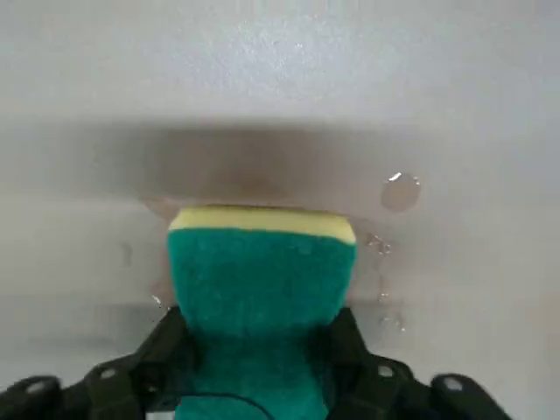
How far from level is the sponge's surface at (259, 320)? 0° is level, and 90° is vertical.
3°
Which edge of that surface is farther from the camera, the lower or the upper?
lower
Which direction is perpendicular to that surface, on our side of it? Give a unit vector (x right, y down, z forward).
[0.03, 0.23, -0.97]
